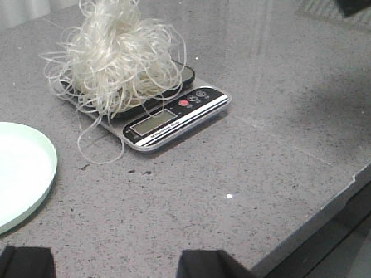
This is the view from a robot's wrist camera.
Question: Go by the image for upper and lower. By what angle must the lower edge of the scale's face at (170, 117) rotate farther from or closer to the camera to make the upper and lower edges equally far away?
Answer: turn it 53 degrees farther from the camera

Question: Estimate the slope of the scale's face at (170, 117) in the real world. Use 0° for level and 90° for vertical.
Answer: 4 degrees

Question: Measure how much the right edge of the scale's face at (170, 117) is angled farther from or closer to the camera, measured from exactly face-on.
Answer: 3 degrees farther from the camera

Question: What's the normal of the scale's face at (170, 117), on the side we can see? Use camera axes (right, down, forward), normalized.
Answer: [0.05, -0.77, -0.64]

